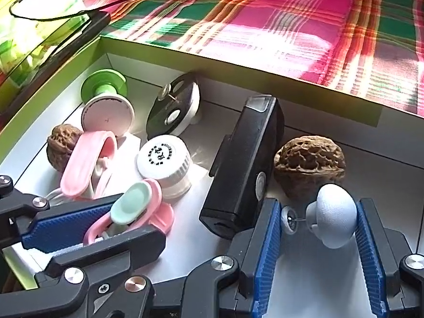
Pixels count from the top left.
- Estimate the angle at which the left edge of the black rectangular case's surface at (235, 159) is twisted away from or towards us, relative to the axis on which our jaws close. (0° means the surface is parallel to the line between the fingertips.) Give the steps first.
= Normal (right, down, forward): (-0.36, -0.57, -0.74)
Line between the fingertips: (0.94, 0.02, -0.34)
Result: 5° away from us
